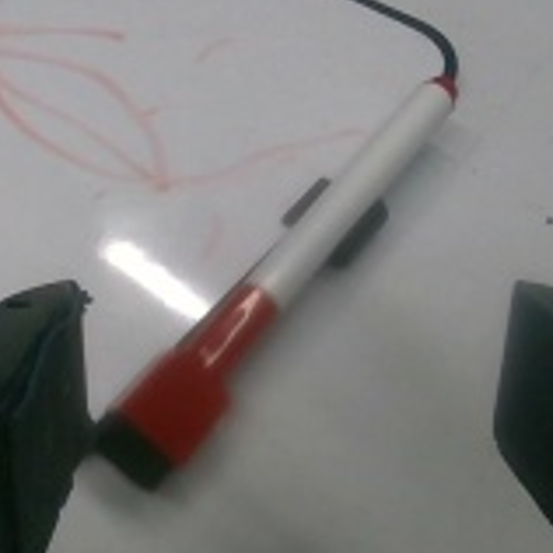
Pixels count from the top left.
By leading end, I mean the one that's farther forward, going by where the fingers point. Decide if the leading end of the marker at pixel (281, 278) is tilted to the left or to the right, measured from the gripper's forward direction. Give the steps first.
Ends: upper (451, 77); lower (118, 469)
Axis, lower to upper (right, down, forward): (0.57, -0.67, 0.48)
Fingers: (-0.06, -0.26, 0.96)
Result: To the right
